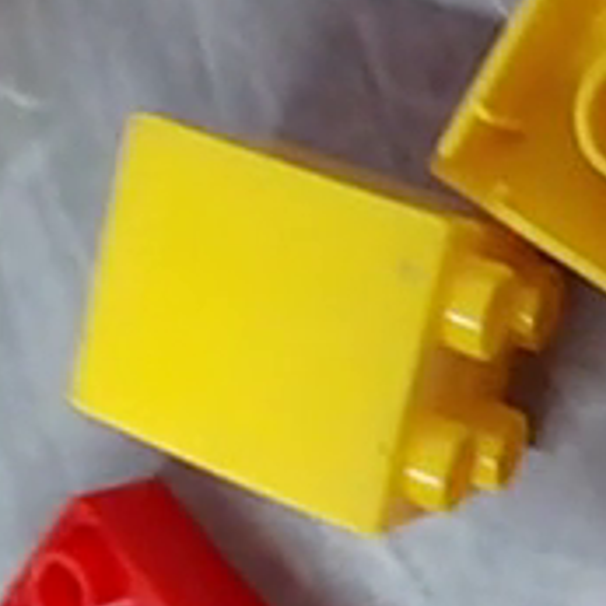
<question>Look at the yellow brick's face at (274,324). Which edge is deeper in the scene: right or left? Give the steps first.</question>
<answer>Normal (right, down, forward): (-0.45, 0.02, -0.89)
Result: the left edge</answer>
